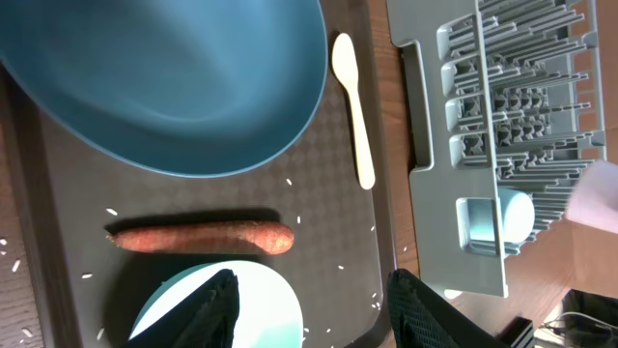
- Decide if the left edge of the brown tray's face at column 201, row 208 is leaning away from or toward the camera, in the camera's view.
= toward the camera
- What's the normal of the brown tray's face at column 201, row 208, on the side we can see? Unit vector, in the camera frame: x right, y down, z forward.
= x=0.59, y=-0.02, z=-0.81
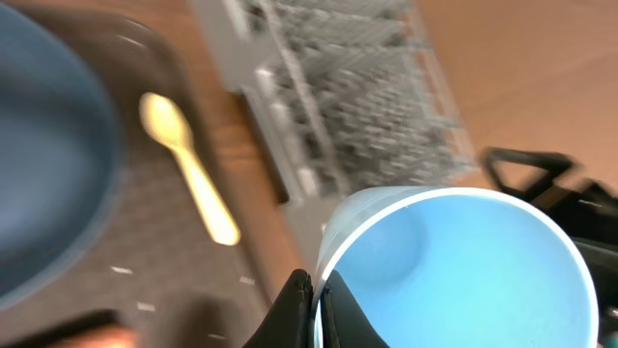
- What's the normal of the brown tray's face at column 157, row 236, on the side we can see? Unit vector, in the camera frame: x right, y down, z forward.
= x=0.72, y=-0.24, z=-0.65
